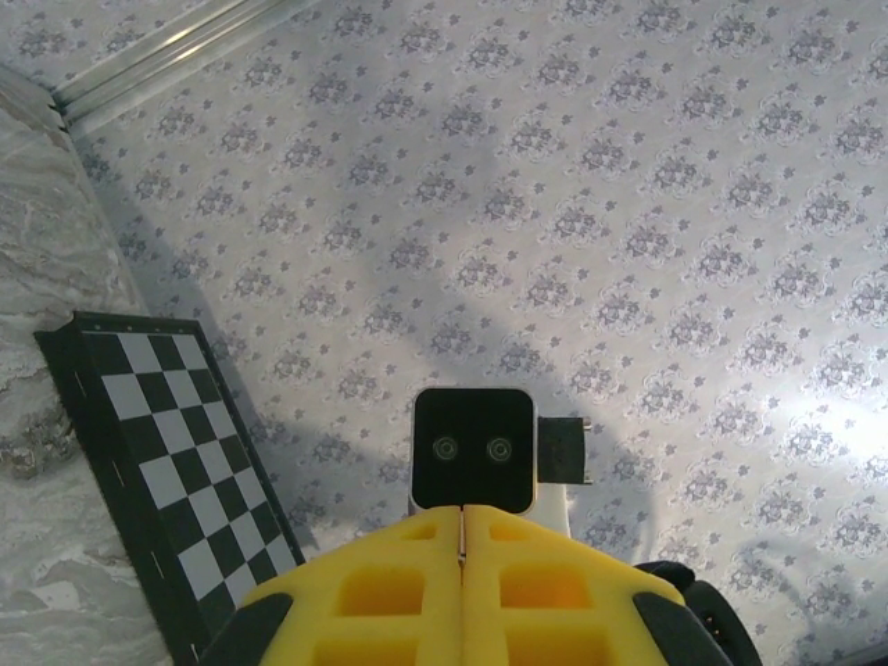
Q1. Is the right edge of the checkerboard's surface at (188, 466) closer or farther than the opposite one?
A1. Farther

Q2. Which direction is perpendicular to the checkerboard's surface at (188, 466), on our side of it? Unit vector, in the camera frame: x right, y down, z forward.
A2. (0.89, -0.44, -0.11)

